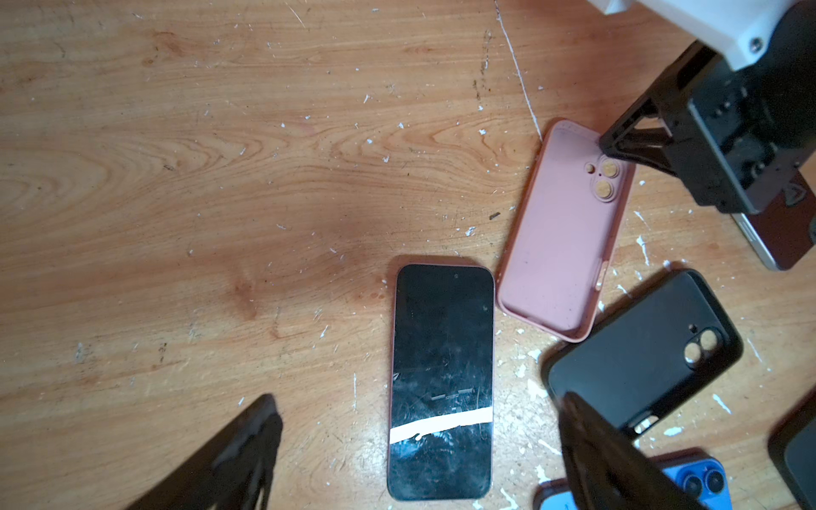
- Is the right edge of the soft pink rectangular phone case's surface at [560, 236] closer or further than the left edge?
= further
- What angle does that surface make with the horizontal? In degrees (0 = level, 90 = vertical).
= 0°
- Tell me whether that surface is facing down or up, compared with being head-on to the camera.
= up
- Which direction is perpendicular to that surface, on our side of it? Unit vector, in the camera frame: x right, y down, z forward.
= x=0.08, y=-0.07, z=-0.99
